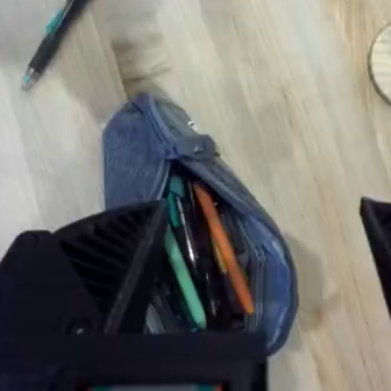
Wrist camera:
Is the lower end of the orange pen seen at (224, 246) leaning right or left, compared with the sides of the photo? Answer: right
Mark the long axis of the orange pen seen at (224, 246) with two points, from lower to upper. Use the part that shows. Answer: (251, 313) and (197, 181)
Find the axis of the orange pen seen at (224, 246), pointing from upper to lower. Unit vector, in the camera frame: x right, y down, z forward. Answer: (0.38, 0.93, 0.00)
